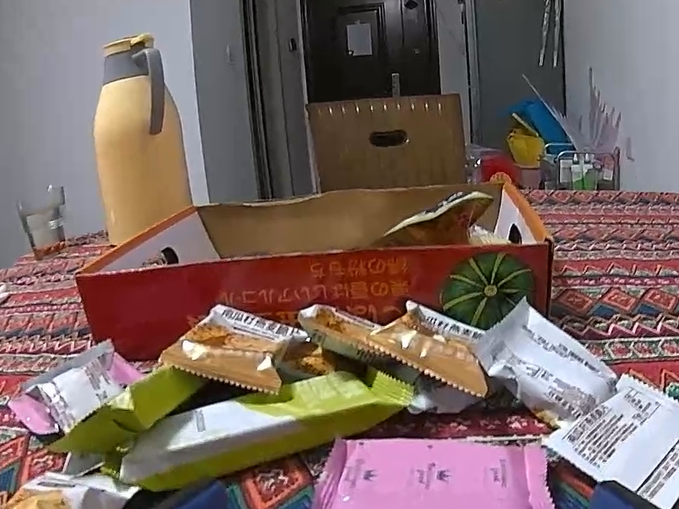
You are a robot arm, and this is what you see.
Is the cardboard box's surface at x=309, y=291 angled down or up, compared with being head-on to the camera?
down

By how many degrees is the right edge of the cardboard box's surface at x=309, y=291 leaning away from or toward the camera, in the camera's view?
13° toward the camera

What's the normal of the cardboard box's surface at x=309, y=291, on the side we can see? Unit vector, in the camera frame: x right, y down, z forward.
(-0.16, 0.32, -0.93)

